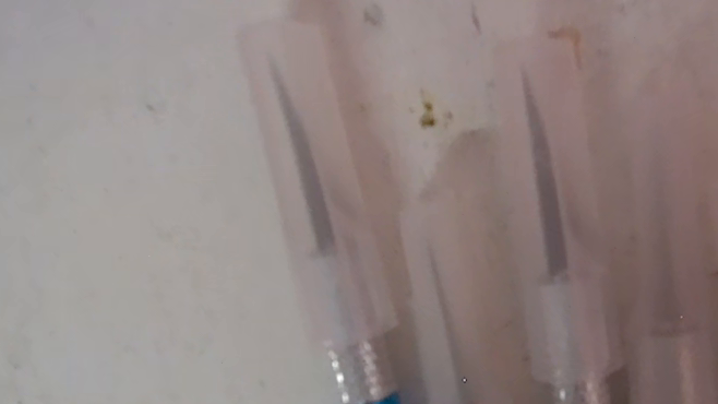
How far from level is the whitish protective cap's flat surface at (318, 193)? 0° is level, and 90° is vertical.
0°
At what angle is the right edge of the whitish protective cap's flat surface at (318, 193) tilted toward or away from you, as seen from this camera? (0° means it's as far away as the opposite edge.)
Toward by 25°
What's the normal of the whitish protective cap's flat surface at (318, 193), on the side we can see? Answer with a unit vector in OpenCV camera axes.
[-0.38, 0.07, -0.92]
